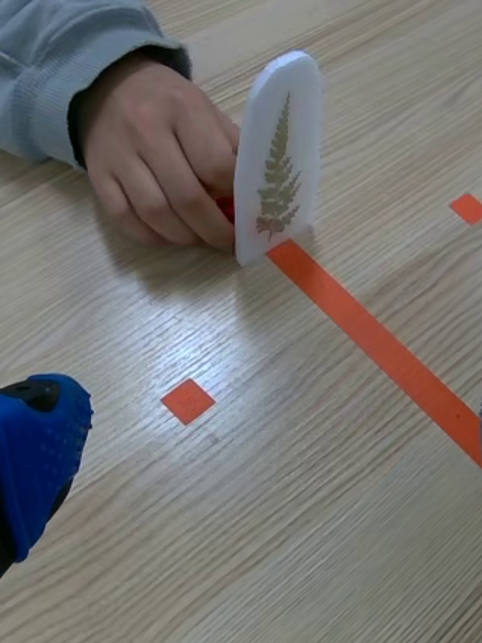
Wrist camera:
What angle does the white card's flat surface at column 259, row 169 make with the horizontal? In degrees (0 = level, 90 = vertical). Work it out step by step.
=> Normal (right, down, forward): (0.61, 0.63, -0.47)
Up: (0.03, -0.51, -0.86)
Result: 85 degrees
